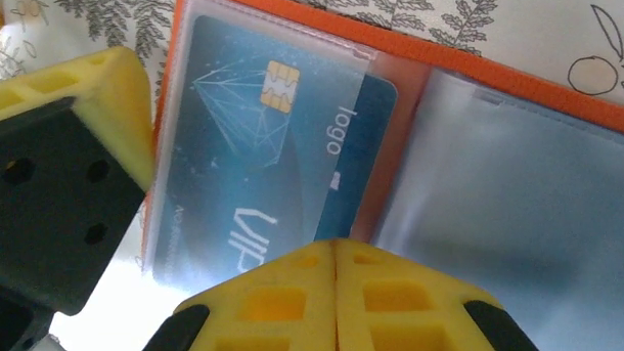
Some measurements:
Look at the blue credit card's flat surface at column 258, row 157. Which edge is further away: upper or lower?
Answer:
Lower.
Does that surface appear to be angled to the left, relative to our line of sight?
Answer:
Yes.
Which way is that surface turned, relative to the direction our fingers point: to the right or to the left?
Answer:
Left.
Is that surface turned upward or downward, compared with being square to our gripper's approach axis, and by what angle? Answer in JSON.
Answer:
{"direction": "up", "degrees": 17}
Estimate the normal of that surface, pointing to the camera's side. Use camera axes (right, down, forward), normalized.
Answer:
[-0.41, 0.29, -0.87]
